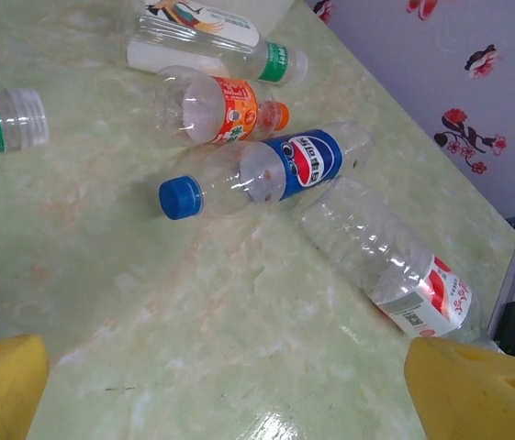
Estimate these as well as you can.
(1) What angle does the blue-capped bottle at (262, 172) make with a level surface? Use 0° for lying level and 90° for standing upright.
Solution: 6°
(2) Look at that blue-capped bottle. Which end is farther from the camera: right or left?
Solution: The right end
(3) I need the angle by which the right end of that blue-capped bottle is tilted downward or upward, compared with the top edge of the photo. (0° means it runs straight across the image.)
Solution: 16° upward
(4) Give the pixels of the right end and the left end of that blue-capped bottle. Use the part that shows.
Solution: (373, 140) and (159, 202)
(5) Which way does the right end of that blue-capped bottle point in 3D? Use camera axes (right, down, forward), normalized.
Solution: [0.79, -0.29, 0.55]
